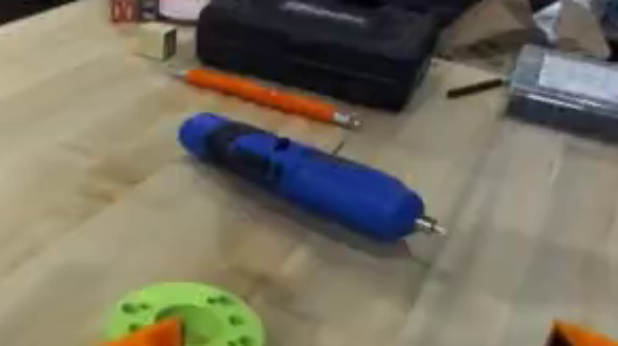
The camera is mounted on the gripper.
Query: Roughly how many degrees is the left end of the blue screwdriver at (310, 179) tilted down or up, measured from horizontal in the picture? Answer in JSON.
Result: {"direction": "up", "degrees": 22}
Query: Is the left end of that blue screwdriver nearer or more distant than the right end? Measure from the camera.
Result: more distant
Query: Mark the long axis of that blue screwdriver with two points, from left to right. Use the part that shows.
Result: (180, 126) and (444, 233)
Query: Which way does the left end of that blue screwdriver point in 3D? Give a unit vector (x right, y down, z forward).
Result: (-0.83, -0.34, 0.43)
